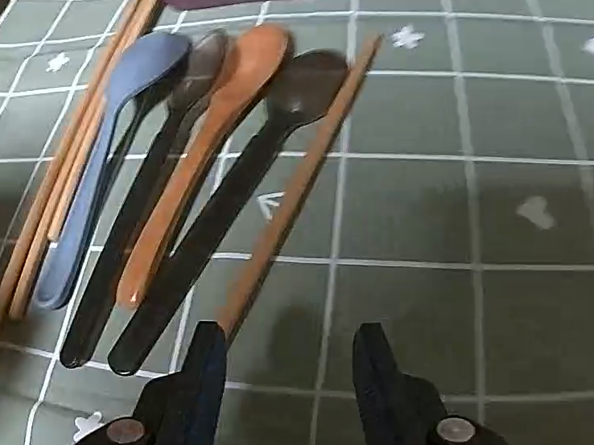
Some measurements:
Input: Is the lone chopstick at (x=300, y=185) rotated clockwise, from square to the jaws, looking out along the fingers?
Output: Yes
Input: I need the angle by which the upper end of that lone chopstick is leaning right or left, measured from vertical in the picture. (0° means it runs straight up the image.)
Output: 27° right
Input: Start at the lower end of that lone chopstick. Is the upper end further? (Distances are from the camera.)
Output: Yes
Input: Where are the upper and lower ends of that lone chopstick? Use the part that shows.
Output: (x=377, y=34) and (x=222, y=337)
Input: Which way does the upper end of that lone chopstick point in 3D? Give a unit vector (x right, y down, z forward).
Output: [0.41, -0.82, 0.39]
